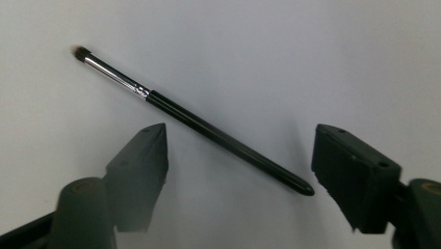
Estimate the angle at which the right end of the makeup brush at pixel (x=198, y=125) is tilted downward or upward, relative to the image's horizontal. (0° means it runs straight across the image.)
down by 31°
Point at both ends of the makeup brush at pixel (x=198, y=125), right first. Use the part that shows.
(x=313, y=194) and (x=72, y=49)
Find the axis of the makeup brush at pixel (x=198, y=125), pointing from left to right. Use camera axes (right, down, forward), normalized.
(0.86, 0.51, -0.04)
